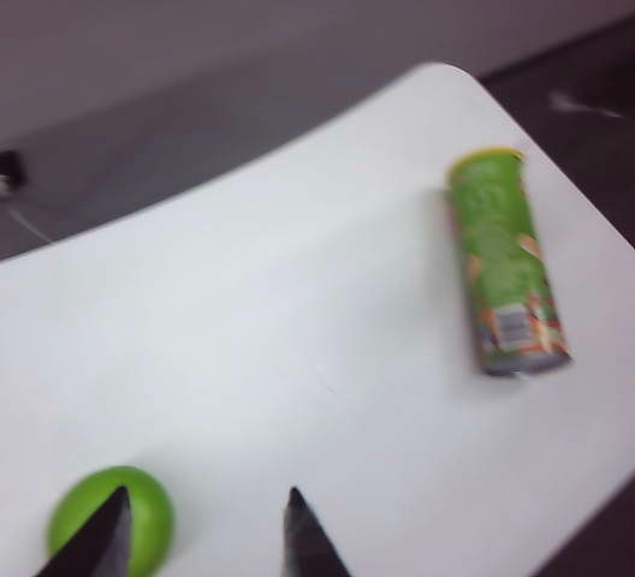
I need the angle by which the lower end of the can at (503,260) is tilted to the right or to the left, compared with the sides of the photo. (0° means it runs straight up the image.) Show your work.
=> Ends: lower (527,372); upper (480,149)
Result: 12° right.
